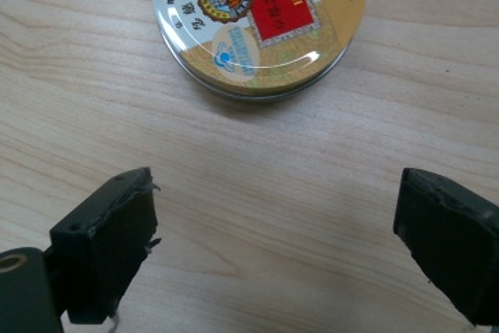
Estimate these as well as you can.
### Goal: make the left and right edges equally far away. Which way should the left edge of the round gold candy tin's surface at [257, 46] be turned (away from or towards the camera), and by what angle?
Turn it 3° away from the camera

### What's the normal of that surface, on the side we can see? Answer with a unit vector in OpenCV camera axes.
(0.02, -0.03, -1.00)

